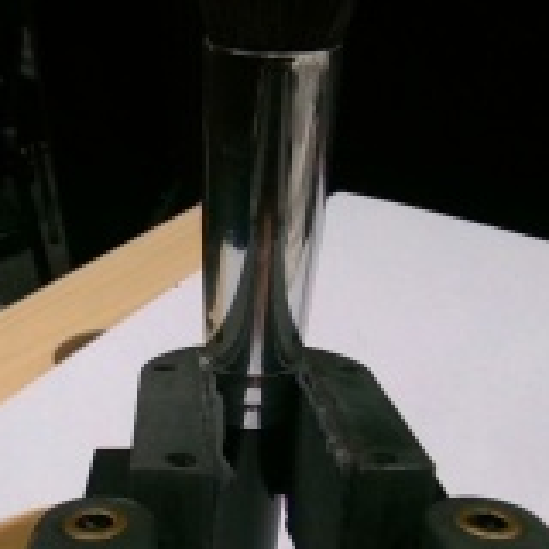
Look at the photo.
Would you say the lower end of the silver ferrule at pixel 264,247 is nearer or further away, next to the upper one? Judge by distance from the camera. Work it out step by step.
Ends: lower 254,427; upper 274,48
Axis, upper to lower (right, down, forward): [-0.05, 0.87, 0.48]
Result: further away
